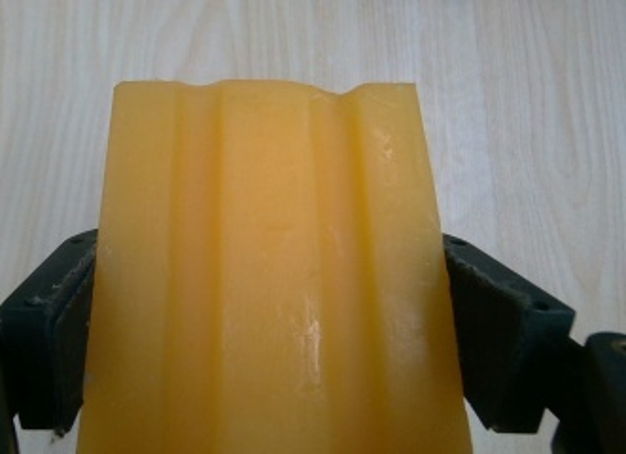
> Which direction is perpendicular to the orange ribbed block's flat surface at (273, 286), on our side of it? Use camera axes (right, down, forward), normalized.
[0.19, -0.24, -0.95]
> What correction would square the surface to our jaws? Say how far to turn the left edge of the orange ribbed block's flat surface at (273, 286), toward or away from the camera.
turn it toward the camera by 1°
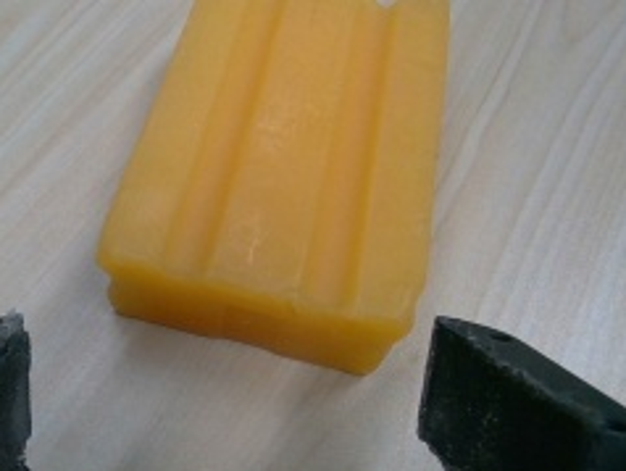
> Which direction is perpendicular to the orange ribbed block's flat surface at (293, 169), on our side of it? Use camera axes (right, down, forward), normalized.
[0.19, -0.53, -0.83]
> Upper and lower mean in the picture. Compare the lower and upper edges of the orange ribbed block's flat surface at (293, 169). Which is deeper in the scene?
upper
